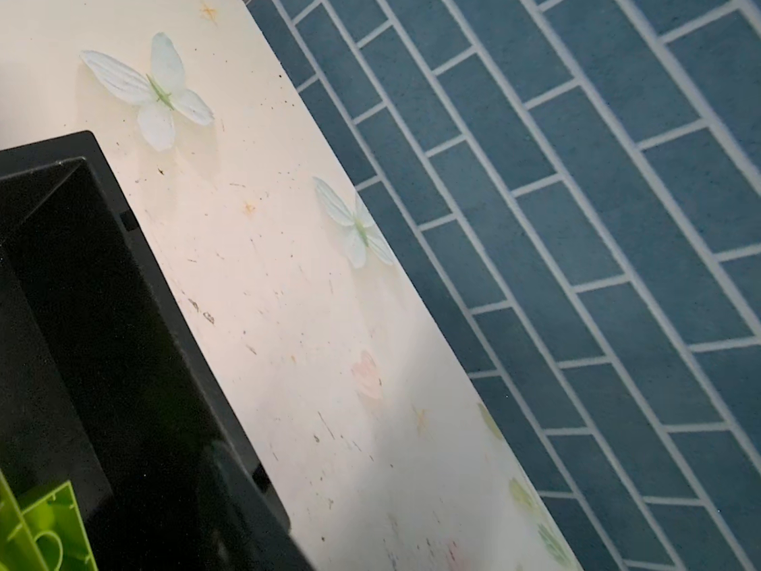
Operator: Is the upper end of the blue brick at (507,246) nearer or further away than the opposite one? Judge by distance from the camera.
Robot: Nearer
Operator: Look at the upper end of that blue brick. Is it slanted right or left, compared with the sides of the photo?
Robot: Left
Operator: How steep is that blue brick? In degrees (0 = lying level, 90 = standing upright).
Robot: 0 degrees
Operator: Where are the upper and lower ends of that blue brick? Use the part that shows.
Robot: (445,150) and (579,359)
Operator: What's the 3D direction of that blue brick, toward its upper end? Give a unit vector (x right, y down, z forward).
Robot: (-0.45, -0.85, -0.27)
